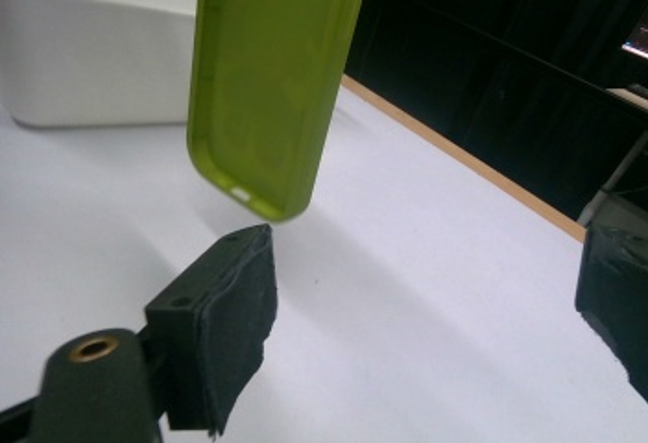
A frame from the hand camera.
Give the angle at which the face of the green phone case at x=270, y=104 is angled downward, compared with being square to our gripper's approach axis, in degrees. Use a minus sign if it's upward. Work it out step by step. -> Normal (right, down, forward): [-0.62, 0.30, -0.72]
Fingers: [0.15, -0.31, 0.94]
Result: 3
